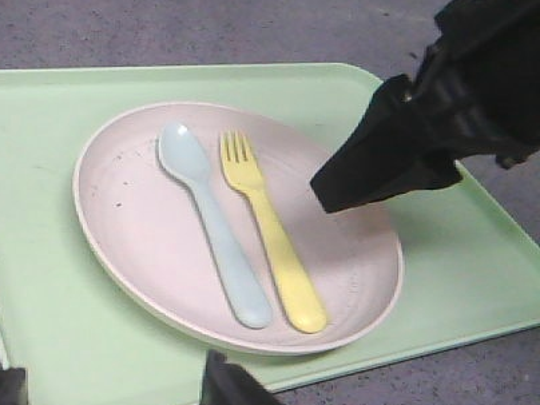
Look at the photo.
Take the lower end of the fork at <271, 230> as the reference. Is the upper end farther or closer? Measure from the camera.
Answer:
Farther.
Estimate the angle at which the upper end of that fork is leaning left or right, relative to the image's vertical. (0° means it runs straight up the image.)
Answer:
Left by 24°.
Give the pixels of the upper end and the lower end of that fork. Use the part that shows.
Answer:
<227, 131> and <315, 332>
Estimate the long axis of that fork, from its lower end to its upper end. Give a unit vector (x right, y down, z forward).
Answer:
x=-0.31, y=-0.70, z=0.64
